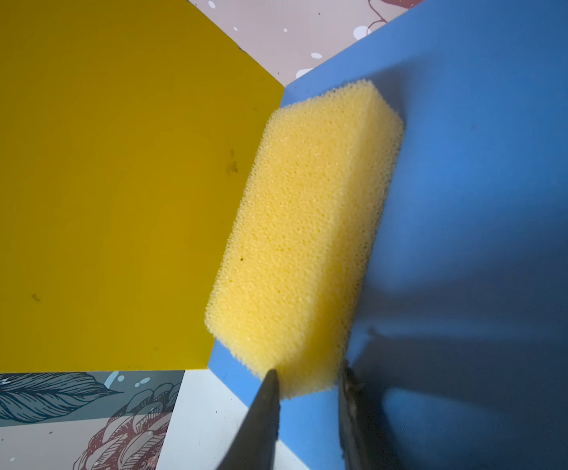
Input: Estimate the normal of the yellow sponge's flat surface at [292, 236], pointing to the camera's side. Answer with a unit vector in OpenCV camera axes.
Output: (-0.68, -0.26, -0.69)
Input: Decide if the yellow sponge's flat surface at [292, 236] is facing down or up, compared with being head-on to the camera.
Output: Up
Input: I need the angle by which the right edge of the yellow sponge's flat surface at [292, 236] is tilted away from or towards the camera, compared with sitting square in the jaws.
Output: Towards the camera by 38°
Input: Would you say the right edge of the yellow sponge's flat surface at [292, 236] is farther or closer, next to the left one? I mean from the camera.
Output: Closer
